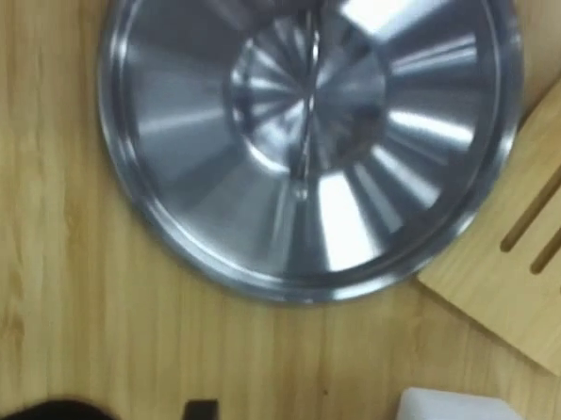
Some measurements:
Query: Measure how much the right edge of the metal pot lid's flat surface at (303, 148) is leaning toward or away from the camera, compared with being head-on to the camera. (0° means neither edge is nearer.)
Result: 1° toward
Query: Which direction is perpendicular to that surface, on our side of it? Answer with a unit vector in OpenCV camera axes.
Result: x=-0.05, y=0.09, z=-0.99
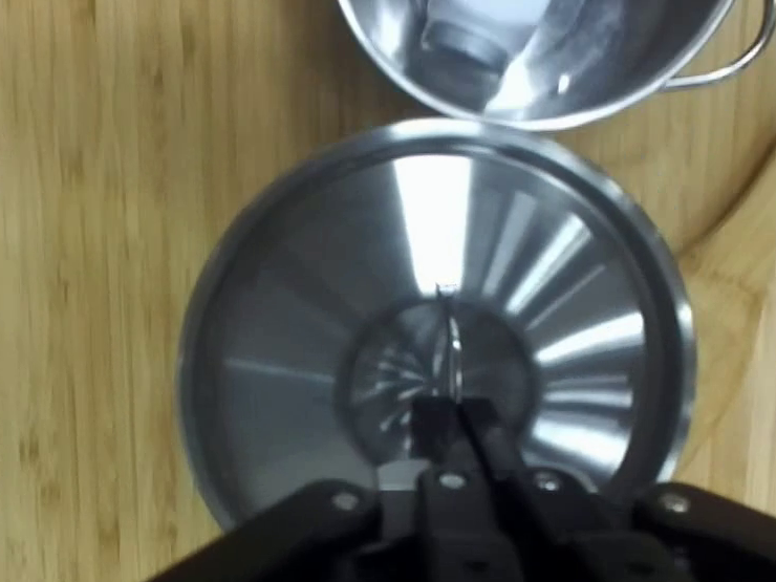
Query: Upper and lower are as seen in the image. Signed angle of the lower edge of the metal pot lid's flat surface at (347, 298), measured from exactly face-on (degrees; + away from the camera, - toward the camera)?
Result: 2
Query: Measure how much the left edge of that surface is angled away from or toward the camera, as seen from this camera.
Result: 0°
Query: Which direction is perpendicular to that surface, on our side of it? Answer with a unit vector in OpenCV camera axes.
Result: x=0.05, y=0.03, z=-1.00
